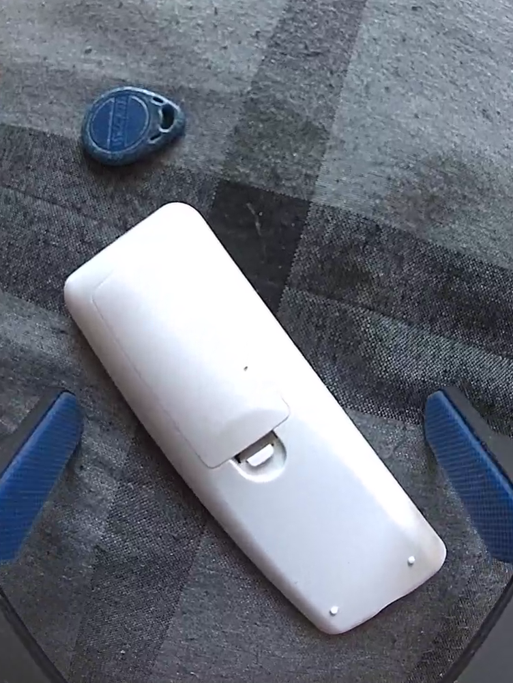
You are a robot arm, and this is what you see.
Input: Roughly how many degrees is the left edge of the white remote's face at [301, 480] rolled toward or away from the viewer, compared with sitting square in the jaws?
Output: 0°
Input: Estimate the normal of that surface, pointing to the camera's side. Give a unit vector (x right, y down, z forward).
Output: [0.01, 0.02, -1.00]
